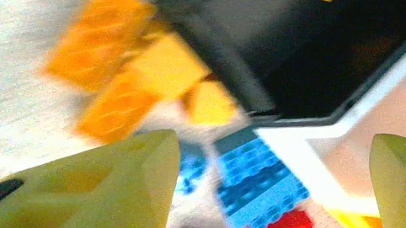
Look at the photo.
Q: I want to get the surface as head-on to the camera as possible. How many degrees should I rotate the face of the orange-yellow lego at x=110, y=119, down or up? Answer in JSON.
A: {"turn": "up", "degrees": 32}
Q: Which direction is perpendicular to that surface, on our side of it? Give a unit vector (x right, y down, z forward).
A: x=0.25, y=0.52, z=-0.82
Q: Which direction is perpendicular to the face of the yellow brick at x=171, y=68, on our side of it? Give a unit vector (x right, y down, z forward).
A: x=0.27, y=0.49, z=-0.83
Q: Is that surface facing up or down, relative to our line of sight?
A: down
